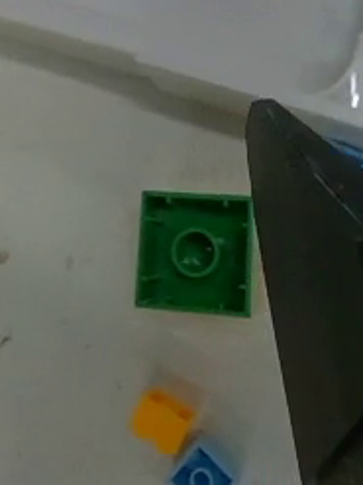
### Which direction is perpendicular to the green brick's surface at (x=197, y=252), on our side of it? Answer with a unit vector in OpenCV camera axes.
x=-0.27, y=-0.06, z=-0.96

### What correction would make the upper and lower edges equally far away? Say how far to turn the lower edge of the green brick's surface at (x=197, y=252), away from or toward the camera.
Turn it 3 deg away from the camera.

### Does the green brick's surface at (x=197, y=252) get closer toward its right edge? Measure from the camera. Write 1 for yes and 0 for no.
1

